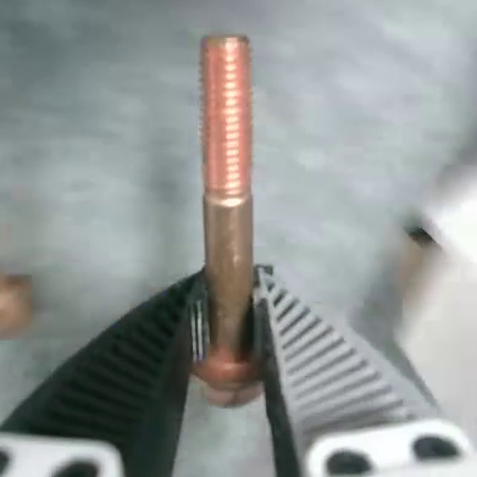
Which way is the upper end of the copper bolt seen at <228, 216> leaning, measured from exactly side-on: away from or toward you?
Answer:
toward
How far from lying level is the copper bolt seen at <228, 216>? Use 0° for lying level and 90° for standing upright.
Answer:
10 deg
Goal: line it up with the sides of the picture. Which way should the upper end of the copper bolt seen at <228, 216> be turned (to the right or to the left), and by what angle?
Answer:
turn it right by 1 deg
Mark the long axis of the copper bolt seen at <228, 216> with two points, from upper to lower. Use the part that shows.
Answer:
<224, 35> and <232, 404>
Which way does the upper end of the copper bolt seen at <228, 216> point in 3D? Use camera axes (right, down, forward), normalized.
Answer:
(-0.01, -0.92, -0.39)
